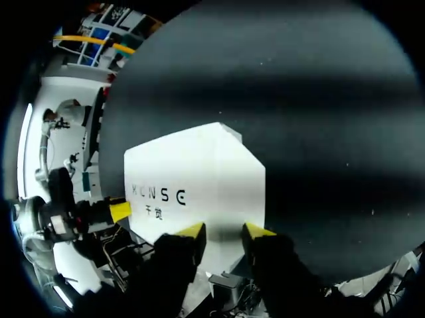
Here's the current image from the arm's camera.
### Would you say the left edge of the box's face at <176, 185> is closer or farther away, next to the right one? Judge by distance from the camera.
Farther away

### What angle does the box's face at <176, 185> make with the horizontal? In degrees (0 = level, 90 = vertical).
2°

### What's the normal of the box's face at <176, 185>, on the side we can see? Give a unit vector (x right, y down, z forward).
(-0.53, -0.06, -0.84)

